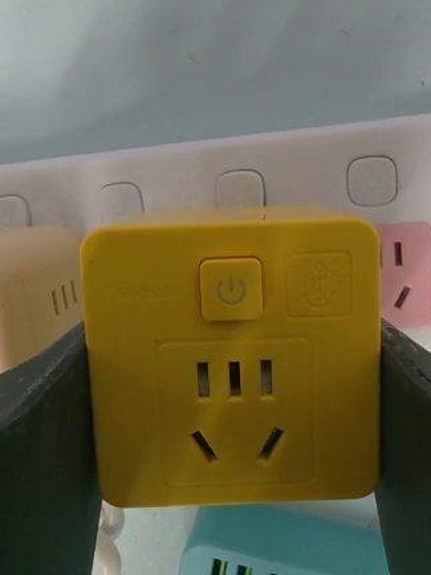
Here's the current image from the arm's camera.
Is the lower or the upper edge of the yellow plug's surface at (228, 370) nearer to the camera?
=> upper
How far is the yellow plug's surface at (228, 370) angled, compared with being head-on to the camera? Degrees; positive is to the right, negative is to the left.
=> -1
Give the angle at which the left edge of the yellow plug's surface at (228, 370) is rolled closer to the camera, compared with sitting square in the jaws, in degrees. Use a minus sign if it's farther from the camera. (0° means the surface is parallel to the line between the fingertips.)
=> 1
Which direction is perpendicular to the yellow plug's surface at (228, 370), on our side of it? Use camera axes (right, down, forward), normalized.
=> [-0.03, 0.12, -0.99]
